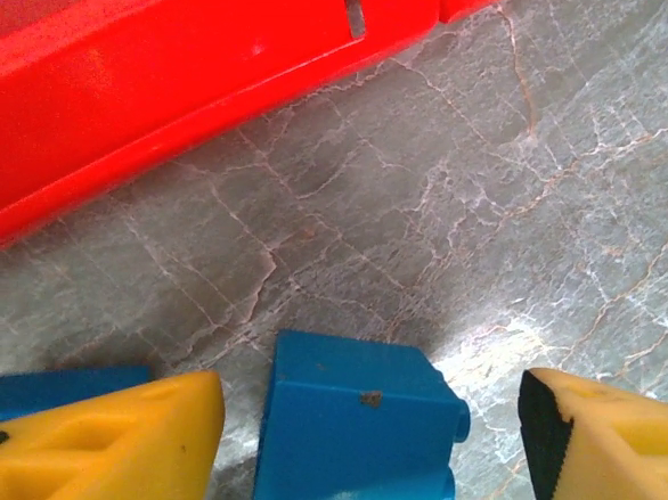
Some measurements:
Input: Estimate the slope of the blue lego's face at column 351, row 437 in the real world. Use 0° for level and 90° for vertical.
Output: 2°
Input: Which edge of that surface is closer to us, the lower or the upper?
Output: upper
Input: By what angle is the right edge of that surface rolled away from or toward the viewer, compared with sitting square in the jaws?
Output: away by 12°
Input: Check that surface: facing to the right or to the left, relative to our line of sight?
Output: right
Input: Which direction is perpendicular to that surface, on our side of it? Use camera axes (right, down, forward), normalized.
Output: x=0.12, y=0.16, z=-0.98
